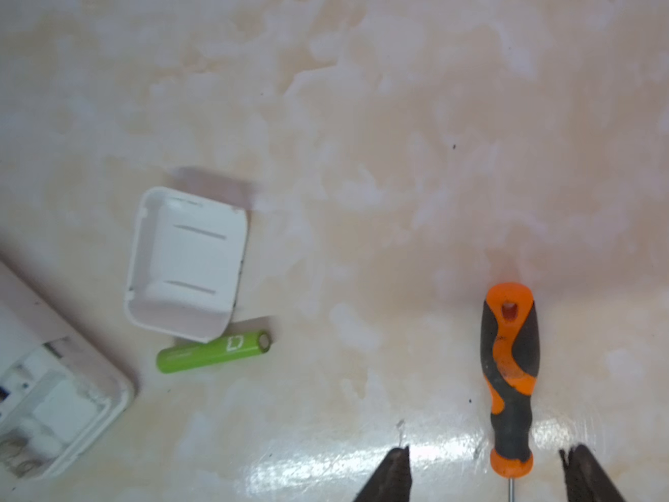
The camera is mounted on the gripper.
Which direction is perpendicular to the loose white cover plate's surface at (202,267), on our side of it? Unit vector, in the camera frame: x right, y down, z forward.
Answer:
x=-0.17, y=0.13, z=-0.98
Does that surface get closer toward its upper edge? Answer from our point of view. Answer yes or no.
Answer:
yes
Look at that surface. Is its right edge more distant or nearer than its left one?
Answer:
nearer
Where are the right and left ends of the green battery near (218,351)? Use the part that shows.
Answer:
(271,339) and (156,364)
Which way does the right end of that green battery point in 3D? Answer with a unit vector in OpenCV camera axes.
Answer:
x=0.91, y=-0.20, z=-0.36
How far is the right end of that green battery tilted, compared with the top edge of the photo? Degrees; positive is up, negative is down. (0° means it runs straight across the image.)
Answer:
12
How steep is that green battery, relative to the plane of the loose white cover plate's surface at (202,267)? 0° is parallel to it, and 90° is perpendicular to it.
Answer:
10°
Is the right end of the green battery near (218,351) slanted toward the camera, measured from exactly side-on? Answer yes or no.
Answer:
yes
